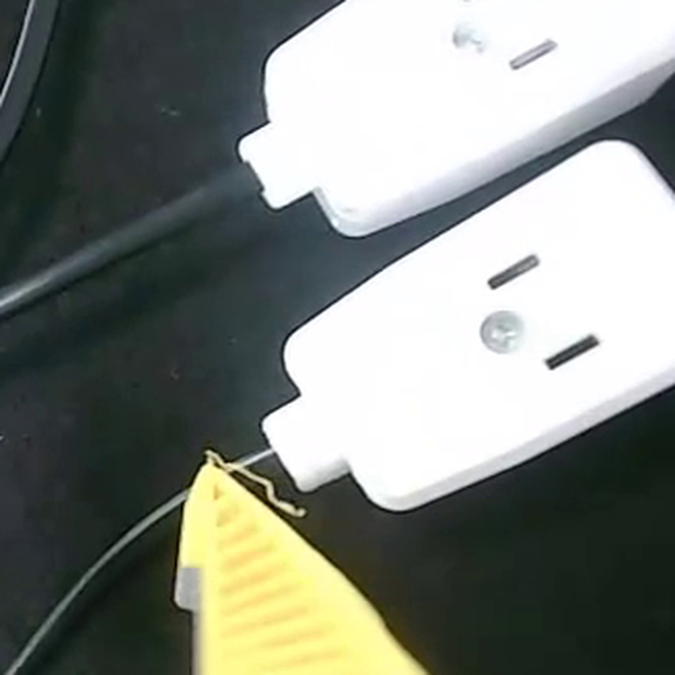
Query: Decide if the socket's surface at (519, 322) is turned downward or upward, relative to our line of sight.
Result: upward
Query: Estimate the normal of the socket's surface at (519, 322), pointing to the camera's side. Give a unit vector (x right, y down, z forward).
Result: [0.02, -0.16, -0.99]
